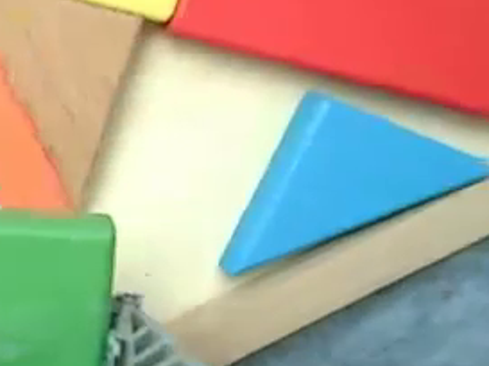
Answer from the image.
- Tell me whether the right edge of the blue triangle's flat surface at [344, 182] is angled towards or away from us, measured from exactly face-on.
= away from us
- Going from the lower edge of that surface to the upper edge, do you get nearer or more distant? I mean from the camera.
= nearer
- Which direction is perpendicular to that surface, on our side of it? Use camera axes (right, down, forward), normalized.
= [0.30, 0.25, -0.92]
